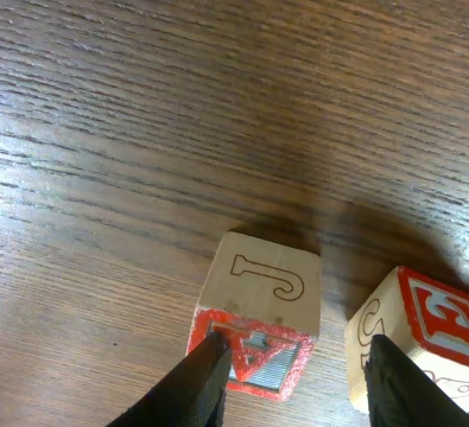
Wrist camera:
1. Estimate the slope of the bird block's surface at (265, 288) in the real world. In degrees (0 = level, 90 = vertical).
87°
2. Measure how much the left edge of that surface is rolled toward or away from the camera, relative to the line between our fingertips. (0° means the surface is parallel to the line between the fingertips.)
Toward by 15°
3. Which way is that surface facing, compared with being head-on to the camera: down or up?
Up
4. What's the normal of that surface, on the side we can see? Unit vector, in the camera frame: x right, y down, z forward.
[0.16, -0.77, -0.61]
